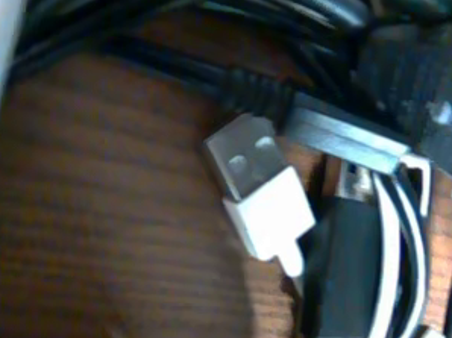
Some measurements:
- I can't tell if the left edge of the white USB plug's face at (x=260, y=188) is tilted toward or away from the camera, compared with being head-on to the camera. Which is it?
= Toward the camera.
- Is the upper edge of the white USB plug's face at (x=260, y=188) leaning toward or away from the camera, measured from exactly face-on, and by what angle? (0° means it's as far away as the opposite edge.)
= 9 degrees toward the camera.
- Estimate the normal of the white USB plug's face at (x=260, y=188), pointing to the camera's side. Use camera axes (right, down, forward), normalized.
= x=0.45, y=0.10, z=-0.89
